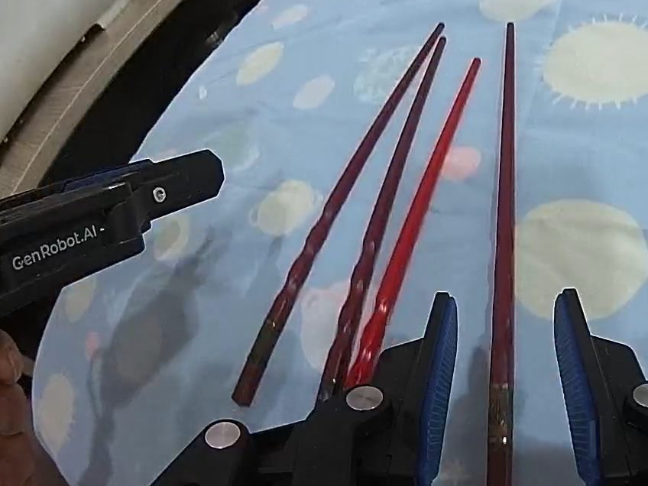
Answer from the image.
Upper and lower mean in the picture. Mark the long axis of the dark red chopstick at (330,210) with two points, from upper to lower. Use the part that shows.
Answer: (442,24) and (238,404)
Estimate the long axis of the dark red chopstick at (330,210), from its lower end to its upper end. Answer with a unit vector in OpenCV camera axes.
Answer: [0.45, -0.85, 0.26]
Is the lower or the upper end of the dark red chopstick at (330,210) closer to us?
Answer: Lower.
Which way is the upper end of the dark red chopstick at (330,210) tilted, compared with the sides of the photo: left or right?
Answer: Right.
